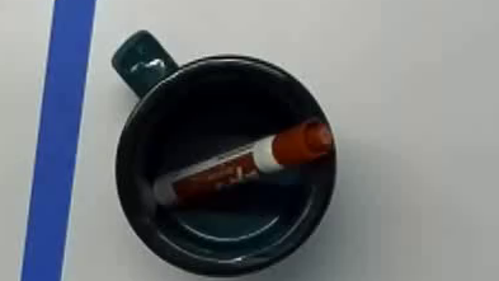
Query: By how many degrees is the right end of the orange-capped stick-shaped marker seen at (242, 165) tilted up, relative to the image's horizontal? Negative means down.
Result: 20
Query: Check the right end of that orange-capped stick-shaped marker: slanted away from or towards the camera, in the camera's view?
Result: Towards
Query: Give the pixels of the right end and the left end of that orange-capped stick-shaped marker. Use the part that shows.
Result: (331, 132) and (155, 198)
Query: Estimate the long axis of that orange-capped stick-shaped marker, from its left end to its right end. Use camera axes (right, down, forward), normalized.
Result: x=0.77, y=-0.29, z=-0.57
